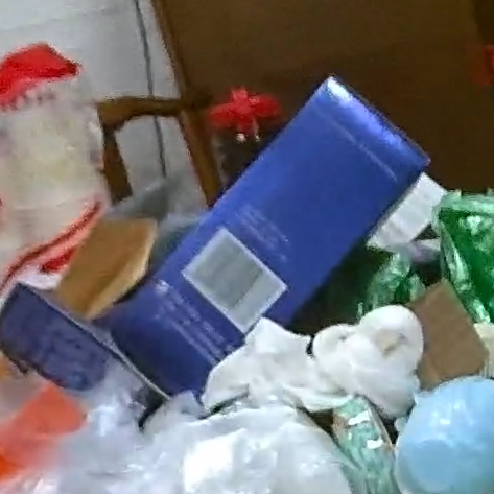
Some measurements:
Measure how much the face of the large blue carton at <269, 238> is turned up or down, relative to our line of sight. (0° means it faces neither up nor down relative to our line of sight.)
11° up
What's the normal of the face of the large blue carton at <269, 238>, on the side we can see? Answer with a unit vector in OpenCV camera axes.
x=-0.09, y=-0.19, z=-0.98
